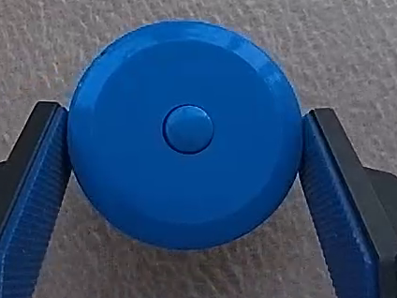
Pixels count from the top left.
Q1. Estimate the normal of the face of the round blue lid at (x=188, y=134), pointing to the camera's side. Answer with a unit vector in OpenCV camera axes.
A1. (0.07, -0.10, -0.99)

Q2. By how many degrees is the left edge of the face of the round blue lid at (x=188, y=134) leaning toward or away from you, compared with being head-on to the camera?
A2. Toward by 3 deg.

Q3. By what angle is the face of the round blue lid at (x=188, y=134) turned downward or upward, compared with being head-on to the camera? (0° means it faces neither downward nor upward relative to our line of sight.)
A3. Up by 7 deg.

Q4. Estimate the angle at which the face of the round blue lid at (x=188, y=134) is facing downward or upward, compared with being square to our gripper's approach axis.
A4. Up by 39 deg.

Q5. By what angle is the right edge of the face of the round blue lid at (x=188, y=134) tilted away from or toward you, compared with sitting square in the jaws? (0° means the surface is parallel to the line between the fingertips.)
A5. Away by 2 deg.

